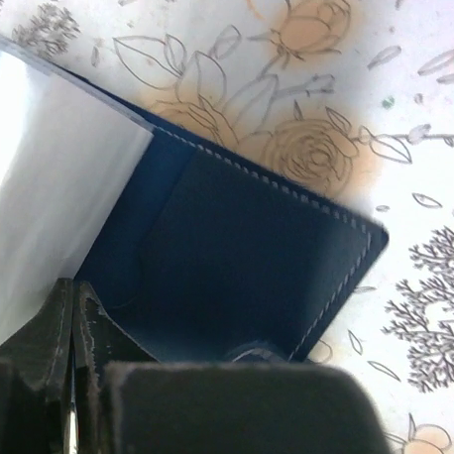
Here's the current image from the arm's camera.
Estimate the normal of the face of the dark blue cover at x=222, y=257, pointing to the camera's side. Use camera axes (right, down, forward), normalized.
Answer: [0.04, 0.11, -0.99]
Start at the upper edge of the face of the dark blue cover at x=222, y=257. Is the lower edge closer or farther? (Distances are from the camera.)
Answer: farther
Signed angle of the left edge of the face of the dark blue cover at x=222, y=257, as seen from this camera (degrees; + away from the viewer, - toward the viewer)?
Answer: -2
